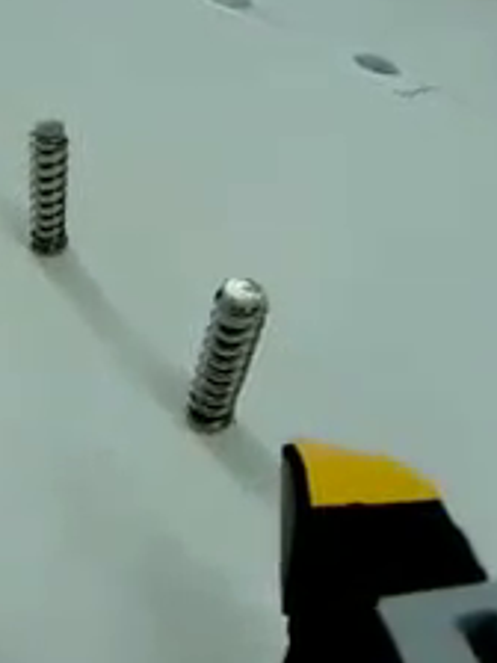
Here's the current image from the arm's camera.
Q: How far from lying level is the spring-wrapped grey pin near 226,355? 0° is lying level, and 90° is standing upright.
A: 88°
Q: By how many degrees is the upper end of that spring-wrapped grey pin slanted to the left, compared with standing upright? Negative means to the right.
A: -1
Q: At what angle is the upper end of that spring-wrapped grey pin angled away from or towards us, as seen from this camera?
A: 46° towards
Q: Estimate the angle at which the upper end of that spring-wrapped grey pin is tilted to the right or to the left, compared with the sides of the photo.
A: 17° right
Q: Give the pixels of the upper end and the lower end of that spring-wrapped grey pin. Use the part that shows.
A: 249,279 and 201,431
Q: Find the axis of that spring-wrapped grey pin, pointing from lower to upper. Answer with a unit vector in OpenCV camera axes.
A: (0.22, -0.70, -0.68)
